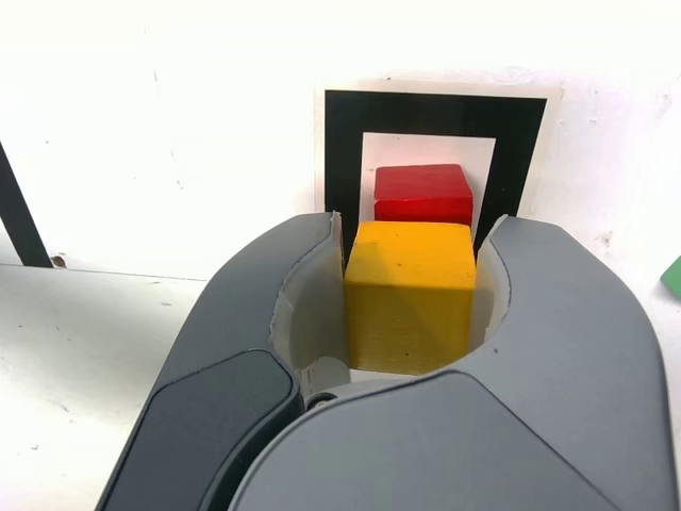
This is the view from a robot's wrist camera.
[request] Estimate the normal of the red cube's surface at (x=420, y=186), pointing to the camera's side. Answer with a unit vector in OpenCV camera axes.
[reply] x=-0.07, y=-0.85, z=-0.52
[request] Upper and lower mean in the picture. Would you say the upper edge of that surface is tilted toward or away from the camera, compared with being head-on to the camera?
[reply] away
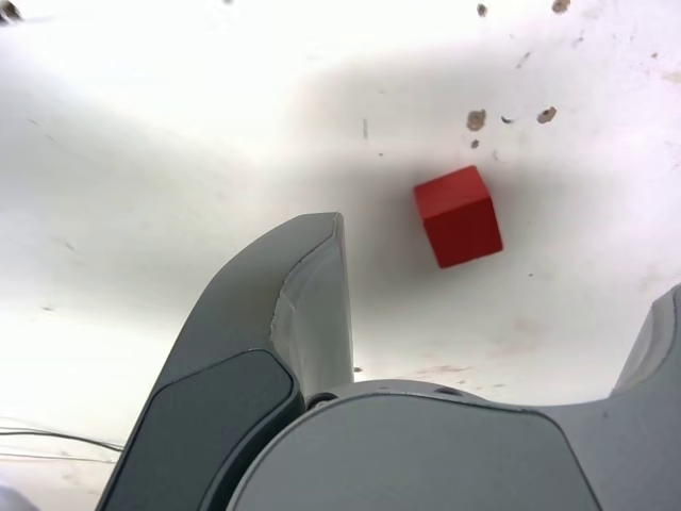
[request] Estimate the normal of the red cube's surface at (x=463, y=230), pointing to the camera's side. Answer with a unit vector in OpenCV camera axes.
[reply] x=-0.04, y=0.62, z=-0.78
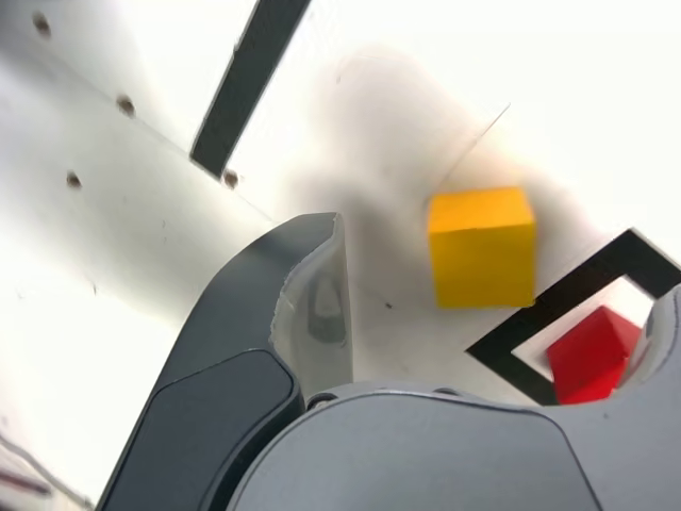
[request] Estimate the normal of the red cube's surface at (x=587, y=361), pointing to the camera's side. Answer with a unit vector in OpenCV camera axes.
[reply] x=-0.86, y=-0.51, z=-0.04
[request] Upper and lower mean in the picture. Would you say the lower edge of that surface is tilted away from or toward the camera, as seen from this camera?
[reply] toward
